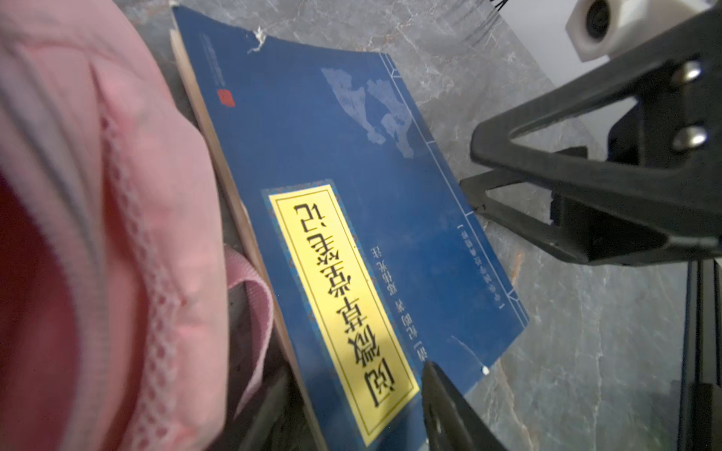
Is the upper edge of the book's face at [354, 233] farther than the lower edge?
Yes.
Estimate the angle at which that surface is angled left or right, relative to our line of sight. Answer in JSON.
{"direction": "right", "degrees": 27}
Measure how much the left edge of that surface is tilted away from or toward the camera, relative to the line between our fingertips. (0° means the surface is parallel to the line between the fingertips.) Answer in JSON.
{"direction": "toward", "degrees": 26}
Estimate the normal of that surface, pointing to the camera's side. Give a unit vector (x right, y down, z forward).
[0.46, -0.37, -0.81]
